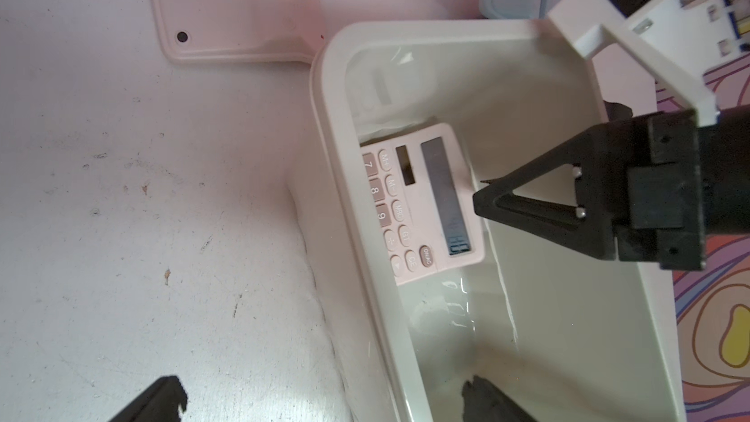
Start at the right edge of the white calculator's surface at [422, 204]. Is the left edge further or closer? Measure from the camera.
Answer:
Closer.
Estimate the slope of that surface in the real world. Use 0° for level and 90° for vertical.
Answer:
4°.
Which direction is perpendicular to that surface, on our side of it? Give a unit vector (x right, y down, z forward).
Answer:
x=0.48, y=-0.12, z=-0.87
